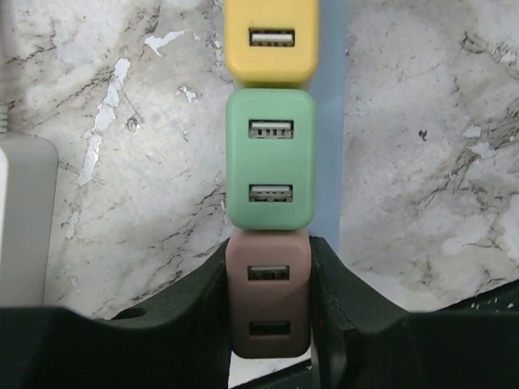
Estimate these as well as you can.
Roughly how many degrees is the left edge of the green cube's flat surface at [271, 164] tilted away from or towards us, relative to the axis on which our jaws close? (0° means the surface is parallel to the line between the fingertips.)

2 degrees towards us

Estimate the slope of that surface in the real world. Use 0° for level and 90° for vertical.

1 degree

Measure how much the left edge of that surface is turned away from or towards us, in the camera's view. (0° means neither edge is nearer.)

1 degree away from us

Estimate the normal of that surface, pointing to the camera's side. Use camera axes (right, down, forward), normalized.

(-0.05, 0.17, -0.98)

